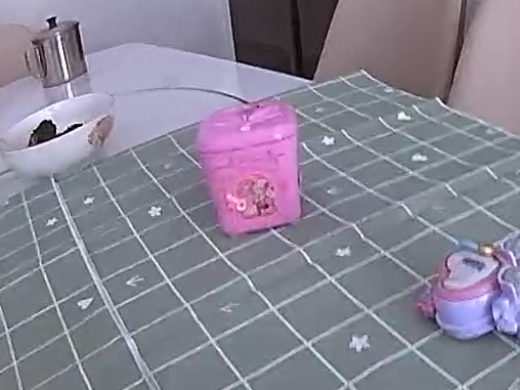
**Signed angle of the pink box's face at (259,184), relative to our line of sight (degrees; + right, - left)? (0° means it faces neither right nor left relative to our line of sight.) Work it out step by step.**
Normal (right, down, forward): x=0.07, y=0.51, z=-0.86
Result: 4

